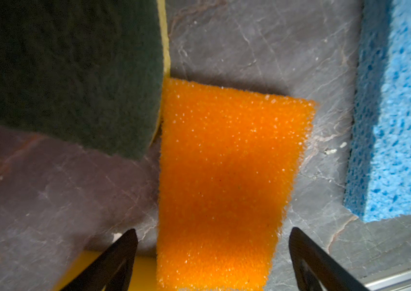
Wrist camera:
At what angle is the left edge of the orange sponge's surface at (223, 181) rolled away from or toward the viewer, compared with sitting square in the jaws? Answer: 2 degrees toward.
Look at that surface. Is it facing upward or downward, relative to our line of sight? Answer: Down.
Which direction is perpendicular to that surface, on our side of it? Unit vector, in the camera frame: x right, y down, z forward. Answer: (0.01, 0.26, -0.97)
